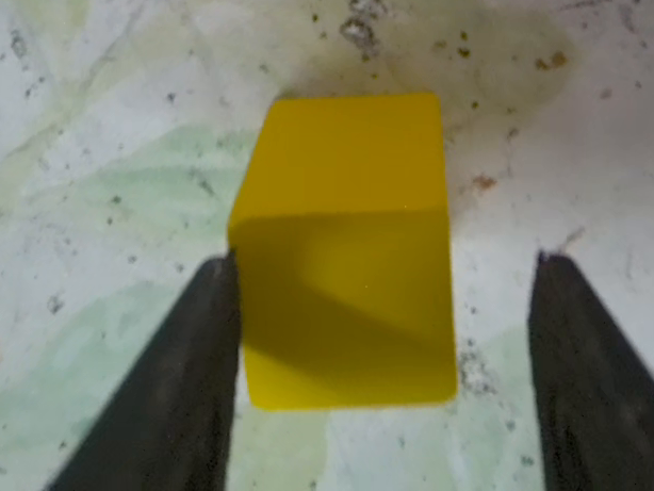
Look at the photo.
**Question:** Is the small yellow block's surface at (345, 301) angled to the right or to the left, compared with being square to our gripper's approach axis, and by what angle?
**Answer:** 1 degree to the left

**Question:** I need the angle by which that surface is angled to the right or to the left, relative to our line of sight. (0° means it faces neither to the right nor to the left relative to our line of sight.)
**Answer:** 4 degrees to the left

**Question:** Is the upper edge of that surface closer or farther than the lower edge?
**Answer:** Closer

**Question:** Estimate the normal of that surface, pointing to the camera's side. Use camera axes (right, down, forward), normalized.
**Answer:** (-0.08, 0.55, -0.83)

